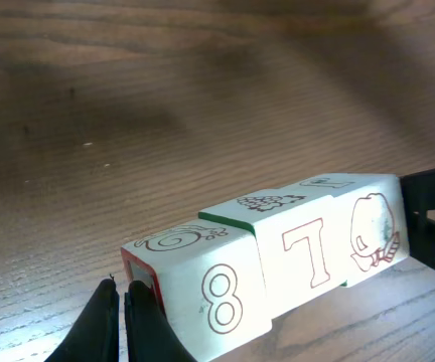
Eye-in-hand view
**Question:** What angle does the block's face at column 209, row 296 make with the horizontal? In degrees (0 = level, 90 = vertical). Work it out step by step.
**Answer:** Normal (right, down, forward): (0.56, 0.00, -0.83)
Up: (0.56, -0.11, -0.82)
Result: 6°

